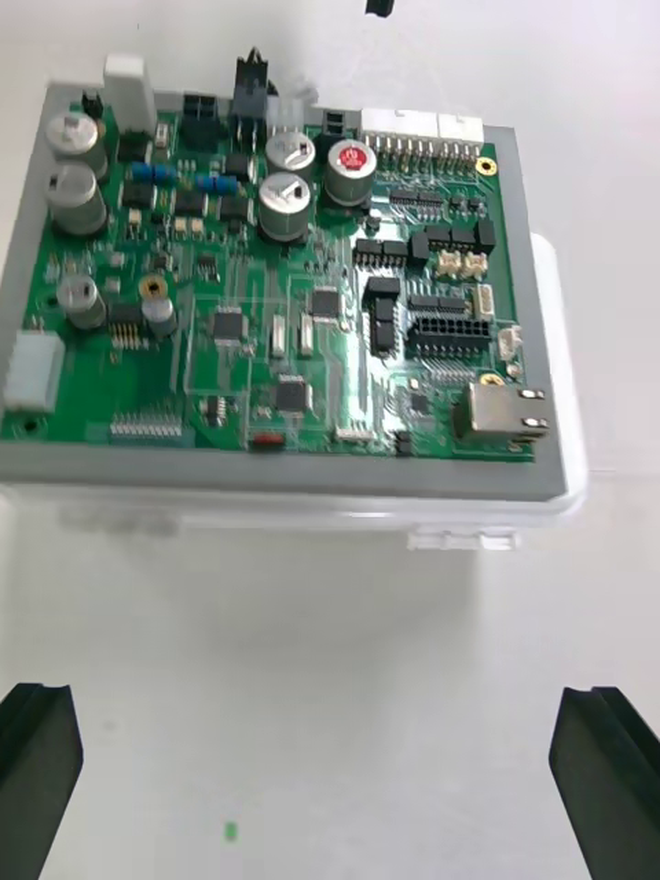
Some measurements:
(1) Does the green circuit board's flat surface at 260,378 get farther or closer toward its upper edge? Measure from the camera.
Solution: Farther.
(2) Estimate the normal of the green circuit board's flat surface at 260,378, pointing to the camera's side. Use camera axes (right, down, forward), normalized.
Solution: [0.12, -0.30, -0.95]
